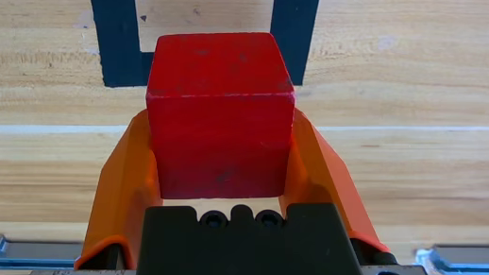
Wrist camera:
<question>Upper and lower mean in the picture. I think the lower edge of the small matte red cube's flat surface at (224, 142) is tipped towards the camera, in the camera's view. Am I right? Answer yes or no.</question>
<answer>no</answer>
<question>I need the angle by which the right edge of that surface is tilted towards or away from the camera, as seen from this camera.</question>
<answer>away from the camera by 2 degrees</answer>
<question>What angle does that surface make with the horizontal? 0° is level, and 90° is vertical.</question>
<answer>1 degree</answer>
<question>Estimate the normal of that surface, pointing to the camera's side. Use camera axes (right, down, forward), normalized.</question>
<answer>x=0.07, y=0.66, z=-0.75</answer>
